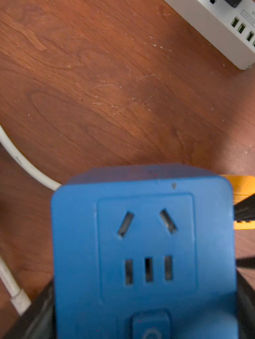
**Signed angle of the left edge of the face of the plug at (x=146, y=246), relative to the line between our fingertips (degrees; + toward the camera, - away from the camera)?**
6

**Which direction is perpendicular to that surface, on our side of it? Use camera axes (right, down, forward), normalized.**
x=0.01, y=0.04, z=-1.00

